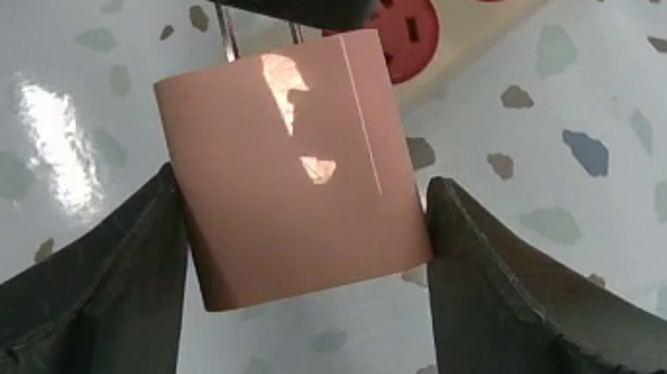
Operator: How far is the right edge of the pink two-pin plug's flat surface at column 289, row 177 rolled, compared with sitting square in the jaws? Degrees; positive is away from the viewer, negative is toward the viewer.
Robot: -3
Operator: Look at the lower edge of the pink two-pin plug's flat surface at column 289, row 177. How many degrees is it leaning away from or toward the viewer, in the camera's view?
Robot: 5° away
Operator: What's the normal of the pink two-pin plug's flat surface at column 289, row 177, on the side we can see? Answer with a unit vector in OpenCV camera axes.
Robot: (-0.04, 0.10, -0.99)
